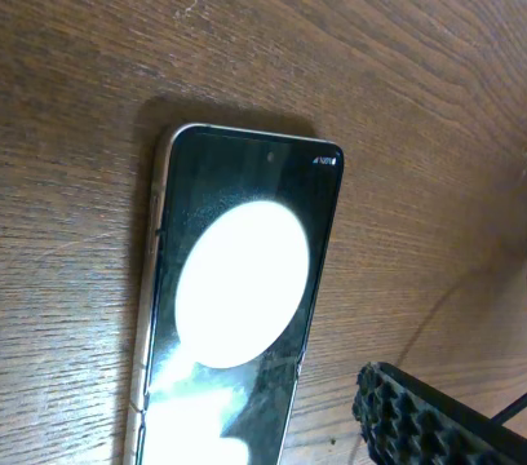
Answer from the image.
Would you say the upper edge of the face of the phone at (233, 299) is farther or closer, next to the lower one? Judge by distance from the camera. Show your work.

Normal (right, down, forward): x=0.68, y=0.25, z=-0.69
Result: Closer.

